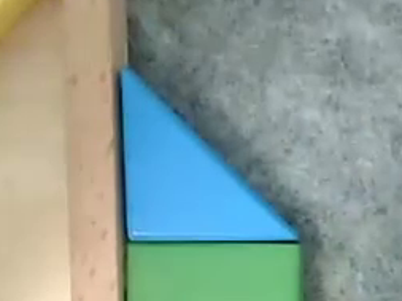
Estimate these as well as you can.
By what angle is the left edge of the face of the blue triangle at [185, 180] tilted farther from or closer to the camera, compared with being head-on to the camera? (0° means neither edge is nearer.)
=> 17 degrees farther
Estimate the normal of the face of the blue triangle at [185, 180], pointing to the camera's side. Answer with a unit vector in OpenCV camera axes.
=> (-0.26, -0.02, -0.96)
